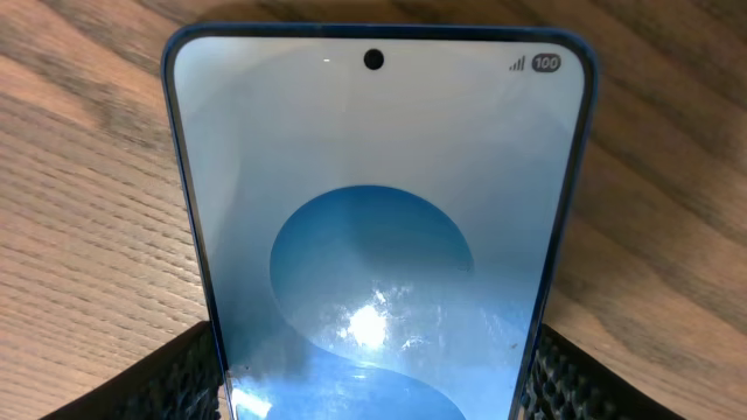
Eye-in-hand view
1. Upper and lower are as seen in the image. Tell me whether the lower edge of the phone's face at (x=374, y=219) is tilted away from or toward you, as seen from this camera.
Away
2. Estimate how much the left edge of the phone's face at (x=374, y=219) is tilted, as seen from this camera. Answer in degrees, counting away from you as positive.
3
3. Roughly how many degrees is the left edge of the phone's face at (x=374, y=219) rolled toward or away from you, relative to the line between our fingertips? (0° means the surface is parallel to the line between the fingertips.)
Away by 2 deg
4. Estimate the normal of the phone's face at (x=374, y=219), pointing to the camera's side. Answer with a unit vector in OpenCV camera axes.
x=-0.05, y=0.39, z=-0.92
